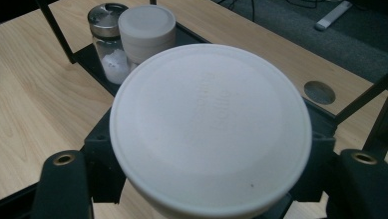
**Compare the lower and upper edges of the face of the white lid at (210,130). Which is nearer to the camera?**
Lower

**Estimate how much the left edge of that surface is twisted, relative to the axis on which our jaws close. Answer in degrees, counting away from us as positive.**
2

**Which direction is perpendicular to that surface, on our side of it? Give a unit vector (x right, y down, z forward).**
[0.04, -0.54, -0.84]

